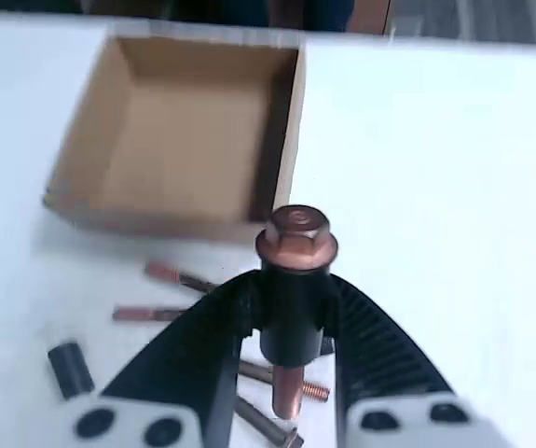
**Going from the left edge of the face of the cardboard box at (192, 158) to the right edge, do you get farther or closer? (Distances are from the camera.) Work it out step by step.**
Normal (right, down, forward): x=-0.10, y=-0.40, z=-0.91
Result: closer

